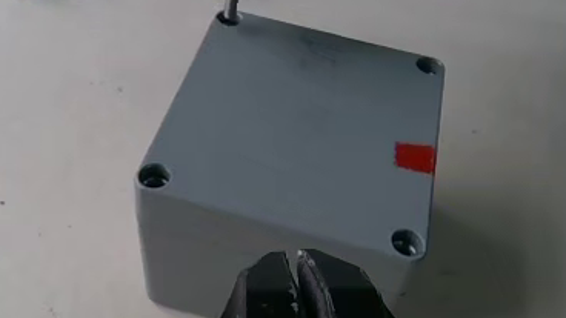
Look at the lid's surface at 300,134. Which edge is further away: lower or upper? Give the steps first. Normal (right, down, forward): (0.12, -0.65, -0.75)
Result: Upper.
